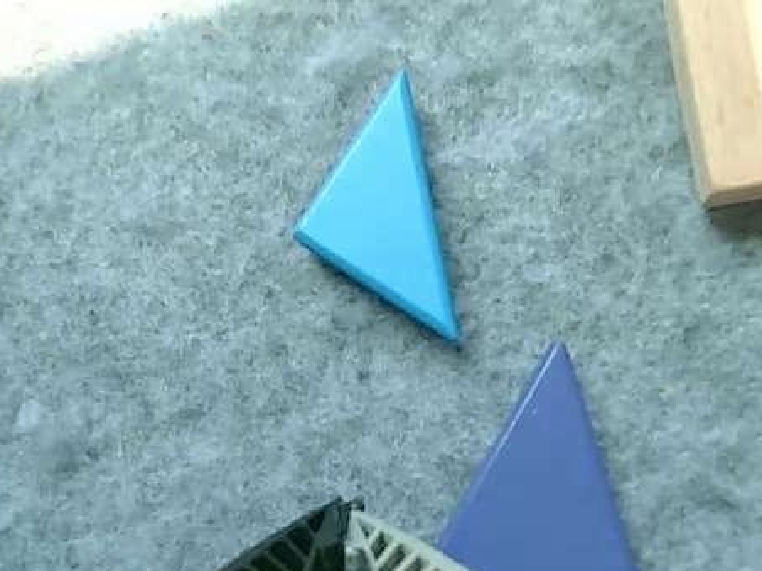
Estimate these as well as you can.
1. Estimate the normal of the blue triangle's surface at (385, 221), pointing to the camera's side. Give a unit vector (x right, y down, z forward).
(-0.20, -0.22, -0.96)
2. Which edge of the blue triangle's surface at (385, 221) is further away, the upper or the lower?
upper
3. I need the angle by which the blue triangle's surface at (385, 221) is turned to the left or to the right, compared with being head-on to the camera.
12 degrees left
